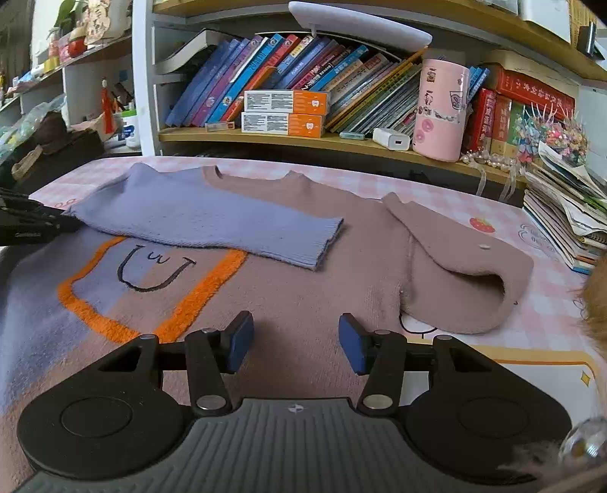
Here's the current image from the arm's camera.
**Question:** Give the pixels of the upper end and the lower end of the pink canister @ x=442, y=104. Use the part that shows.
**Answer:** x=444, y=49 and x=436, y=160

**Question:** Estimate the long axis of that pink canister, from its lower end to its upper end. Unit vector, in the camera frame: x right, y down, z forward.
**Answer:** x=0.01, y=-0.87, z=-0.50

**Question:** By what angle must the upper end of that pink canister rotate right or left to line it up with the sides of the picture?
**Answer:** Turn it left by 4 degrees

